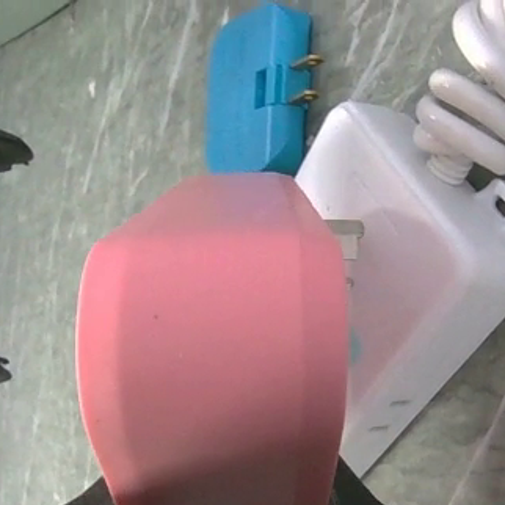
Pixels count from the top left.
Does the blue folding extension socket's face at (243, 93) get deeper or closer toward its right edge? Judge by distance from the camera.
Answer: closer
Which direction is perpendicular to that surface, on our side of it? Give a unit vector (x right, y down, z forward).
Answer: x=-0.83, y=-0.06, z=-0.56
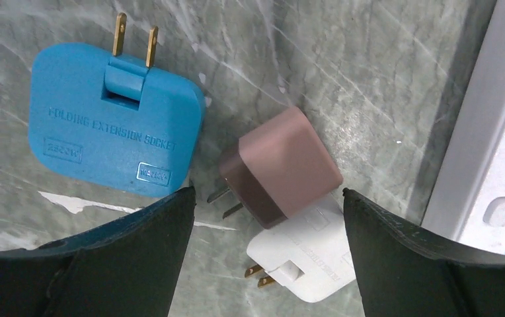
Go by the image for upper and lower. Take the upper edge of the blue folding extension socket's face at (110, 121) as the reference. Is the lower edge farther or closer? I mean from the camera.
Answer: farther
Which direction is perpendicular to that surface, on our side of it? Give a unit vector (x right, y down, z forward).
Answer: x=0.03, y=0.37, z=-0.93
